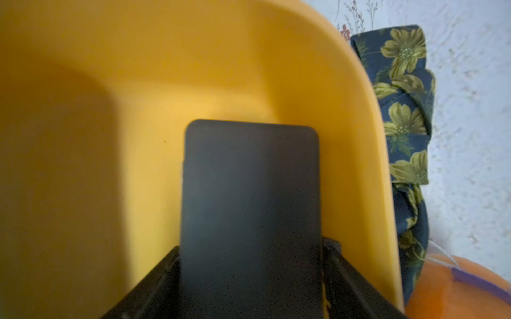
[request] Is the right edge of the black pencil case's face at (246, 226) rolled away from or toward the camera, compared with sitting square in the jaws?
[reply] Away from the camera.
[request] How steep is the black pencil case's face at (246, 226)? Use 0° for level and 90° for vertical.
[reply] 16°.
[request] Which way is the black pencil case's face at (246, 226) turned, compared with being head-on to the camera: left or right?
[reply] Right.
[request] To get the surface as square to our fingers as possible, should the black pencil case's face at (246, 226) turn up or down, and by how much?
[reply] Turn it 31° down.
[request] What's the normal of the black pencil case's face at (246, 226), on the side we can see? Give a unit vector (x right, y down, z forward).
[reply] [0.21, -0.06, -0.98]
